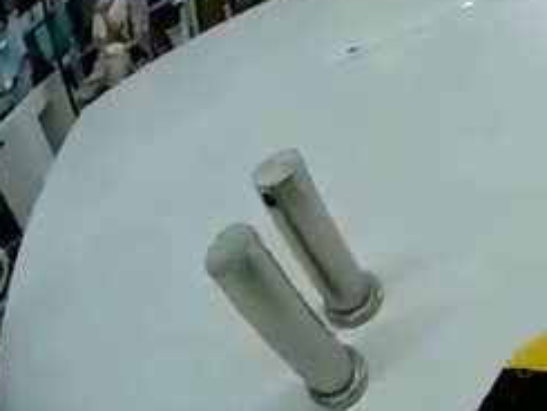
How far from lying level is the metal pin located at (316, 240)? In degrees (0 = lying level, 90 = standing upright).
90 deg
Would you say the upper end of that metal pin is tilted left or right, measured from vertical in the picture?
Left
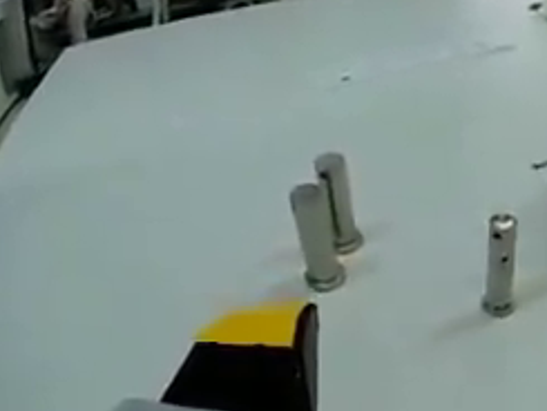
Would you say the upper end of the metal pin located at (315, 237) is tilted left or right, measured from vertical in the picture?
Left
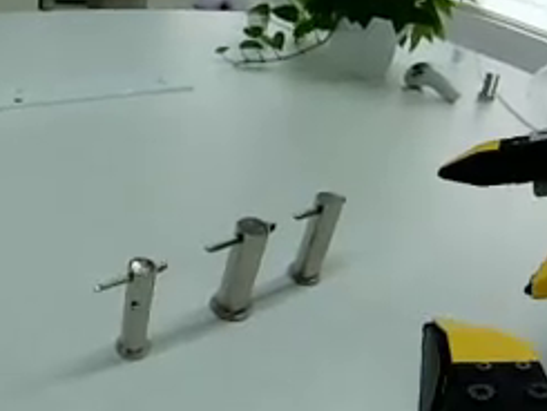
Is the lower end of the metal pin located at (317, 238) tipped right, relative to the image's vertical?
No
